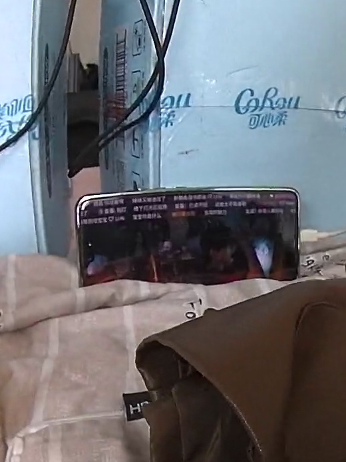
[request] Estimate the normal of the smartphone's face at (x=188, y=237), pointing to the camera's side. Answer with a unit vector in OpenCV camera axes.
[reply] x=0.22, y=-0.01, z=-0.98
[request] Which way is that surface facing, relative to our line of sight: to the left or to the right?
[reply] right
